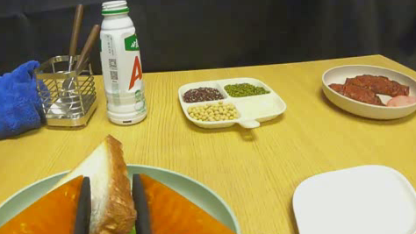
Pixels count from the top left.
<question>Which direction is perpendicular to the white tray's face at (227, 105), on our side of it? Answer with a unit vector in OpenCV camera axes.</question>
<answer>[-0.01, -0.86, -0.51]</answer>
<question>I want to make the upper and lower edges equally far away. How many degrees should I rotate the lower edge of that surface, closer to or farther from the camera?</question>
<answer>Turn it farther from the camera by 62 degrees</answer>
